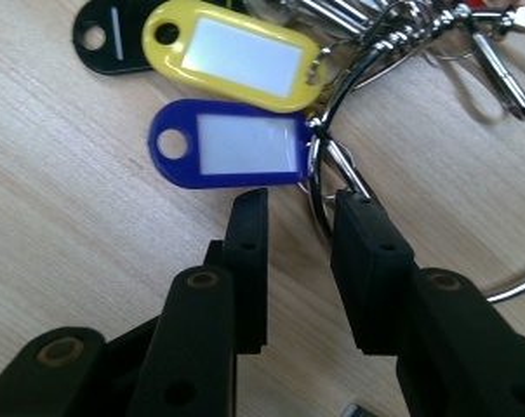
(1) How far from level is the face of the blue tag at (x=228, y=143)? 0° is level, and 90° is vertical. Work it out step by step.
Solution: Normal (right, down, forward): [0.10, 0.10, -0.99]
Up: [0.00, 0.18, -0.98]
Result: 7°.
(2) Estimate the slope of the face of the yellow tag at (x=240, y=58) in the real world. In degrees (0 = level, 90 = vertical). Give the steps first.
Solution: Normal (right, down, forward): [0.03, 0.19, -0.98]
Up: [0.00, 0.18, -0.98]
Result: 2°.
